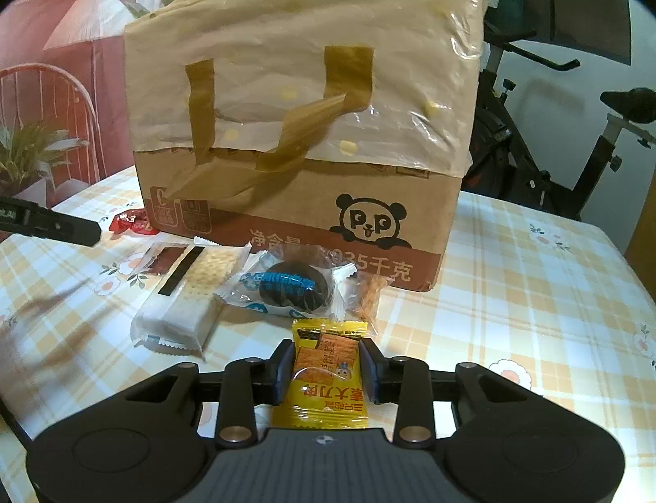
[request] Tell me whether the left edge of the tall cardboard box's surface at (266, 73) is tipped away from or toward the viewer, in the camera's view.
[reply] away from the viewer
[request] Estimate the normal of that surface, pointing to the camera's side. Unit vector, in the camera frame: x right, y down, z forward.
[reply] [-0.35, 0.50, -0.79]
